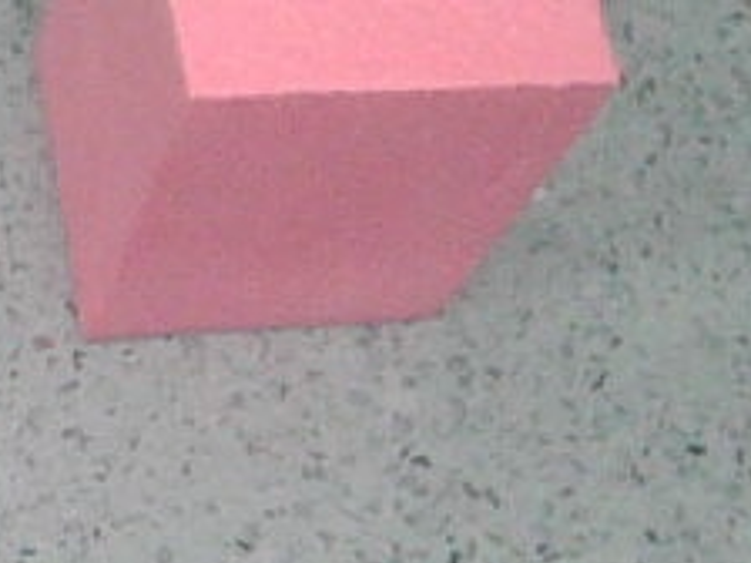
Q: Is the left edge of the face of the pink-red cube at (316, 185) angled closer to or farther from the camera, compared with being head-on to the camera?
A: Closer
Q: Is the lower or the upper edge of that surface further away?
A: Lower
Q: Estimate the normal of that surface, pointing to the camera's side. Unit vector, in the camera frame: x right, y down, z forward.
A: [0.21, 0.83, -0.52]
